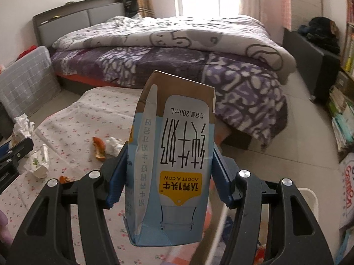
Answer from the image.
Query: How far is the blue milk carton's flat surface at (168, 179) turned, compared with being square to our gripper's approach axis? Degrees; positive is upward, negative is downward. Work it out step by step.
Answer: Normal (right, down, forward): x=0.24, y=-0.13, z=-0.96
Fingers: x=-0.05, y=-0.41, z=0.91
Result: 32
